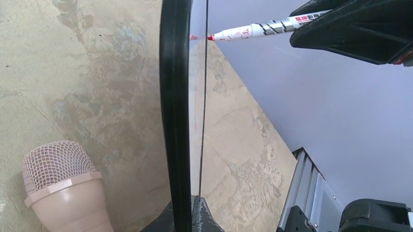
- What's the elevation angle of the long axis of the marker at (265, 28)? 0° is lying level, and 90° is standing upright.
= 49°.
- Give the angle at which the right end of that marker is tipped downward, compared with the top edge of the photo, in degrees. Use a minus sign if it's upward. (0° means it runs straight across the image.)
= -11
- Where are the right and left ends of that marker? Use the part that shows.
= (329, 15) and (208, 40)
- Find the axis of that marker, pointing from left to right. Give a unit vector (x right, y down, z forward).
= x=0.98, y=-0.19, z=0.02
